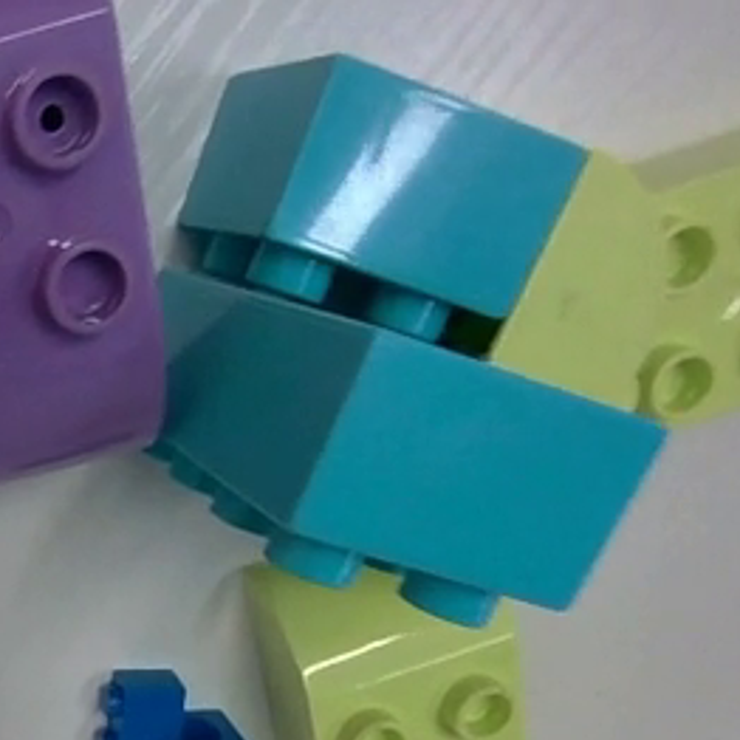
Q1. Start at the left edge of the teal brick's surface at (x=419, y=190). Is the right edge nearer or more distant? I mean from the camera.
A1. more distant

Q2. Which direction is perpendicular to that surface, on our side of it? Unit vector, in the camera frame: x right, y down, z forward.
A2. x=0.44, y=0.16, z=-0.88

